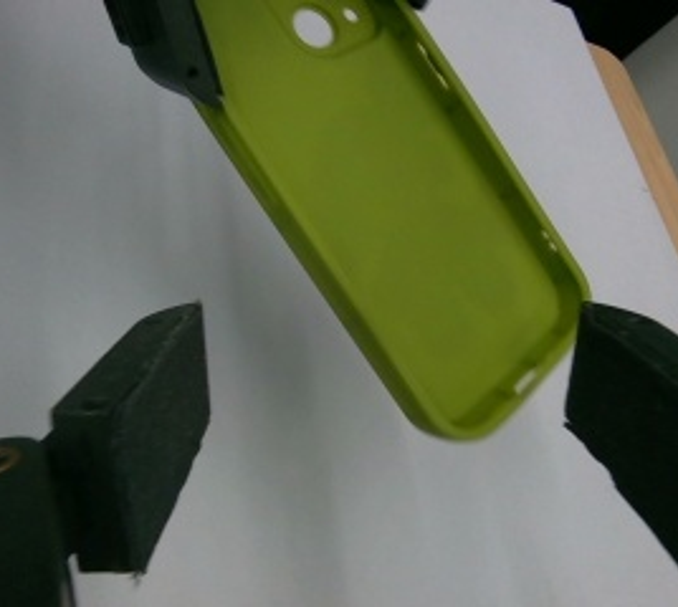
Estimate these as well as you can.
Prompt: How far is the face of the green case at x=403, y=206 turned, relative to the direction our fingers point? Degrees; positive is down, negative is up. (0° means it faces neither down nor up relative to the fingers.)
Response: -30

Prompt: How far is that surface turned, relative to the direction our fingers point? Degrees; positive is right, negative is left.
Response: 25

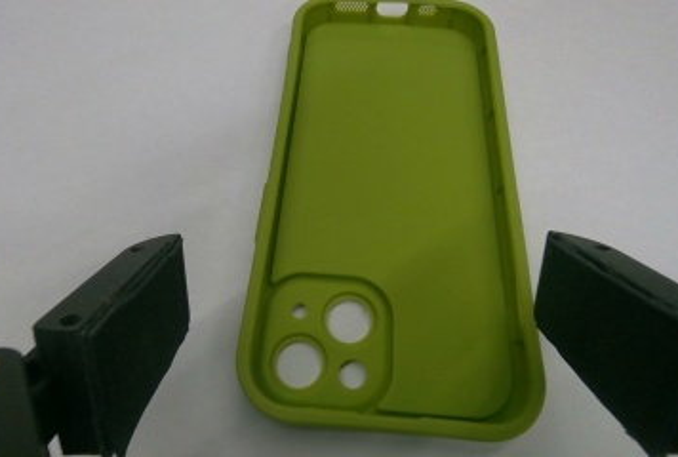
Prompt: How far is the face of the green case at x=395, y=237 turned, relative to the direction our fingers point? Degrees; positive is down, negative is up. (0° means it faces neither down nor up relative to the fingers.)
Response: -42

